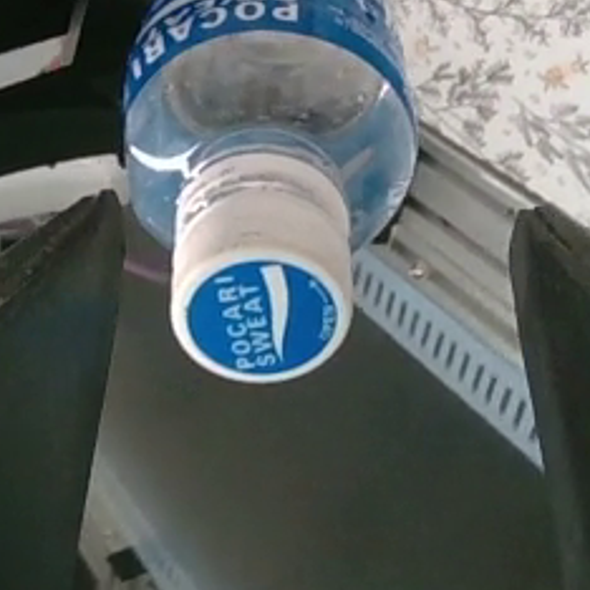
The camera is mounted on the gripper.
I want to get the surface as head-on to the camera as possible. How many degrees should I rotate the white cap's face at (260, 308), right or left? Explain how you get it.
Normal (right, down, forward): (-0.01, 0.61, -0.80)
Result: Turn it right by 3°

